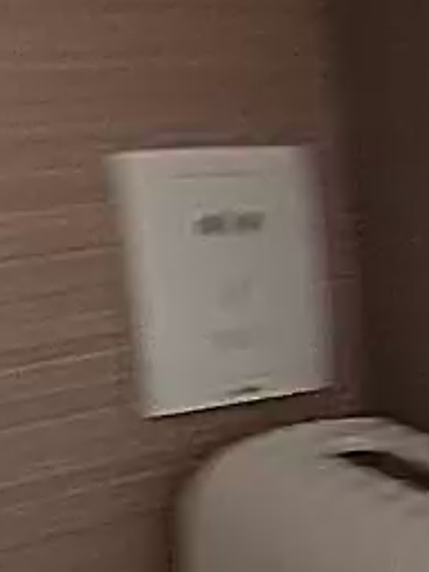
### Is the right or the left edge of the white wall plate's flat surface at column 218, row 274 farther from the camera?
The right edge.

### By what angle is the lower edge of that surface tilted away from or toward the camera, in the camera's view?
6 degrees away from the camera.

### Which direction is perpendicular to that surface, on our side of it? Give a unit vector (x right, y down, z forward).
[0.68, 0.08, -0.73]

